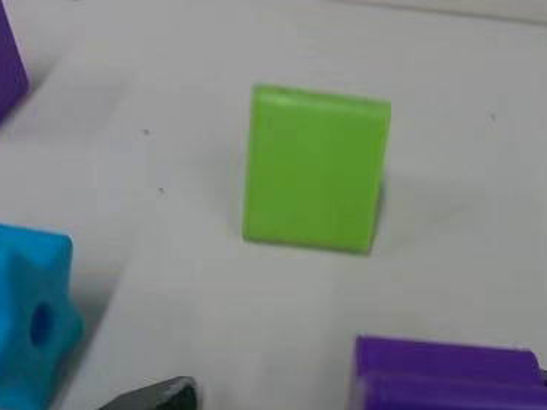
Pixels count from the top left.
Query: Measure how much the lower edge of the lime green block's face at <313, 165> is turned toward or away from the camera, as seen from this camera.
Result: 3 degrees away
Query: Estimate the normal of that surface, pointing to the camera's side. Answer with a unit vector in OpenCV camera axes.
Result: [-0.05, 0.12, -0.99]
